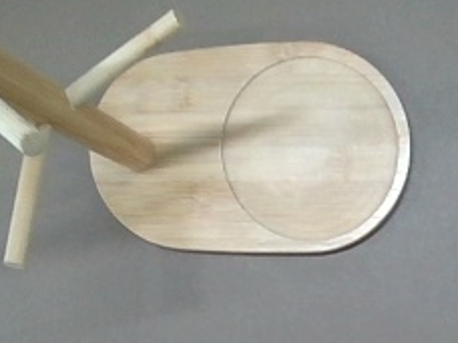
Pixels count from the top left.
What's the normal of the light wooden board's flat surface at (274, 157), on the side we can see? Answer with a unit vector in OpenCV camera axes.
(-0.29, -0.13, -0.95)
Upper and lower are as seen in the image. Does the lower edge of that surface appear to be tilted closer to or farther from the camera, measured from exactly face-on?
closer to the camera
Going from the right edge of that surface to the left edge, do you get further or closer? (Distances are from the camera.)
further
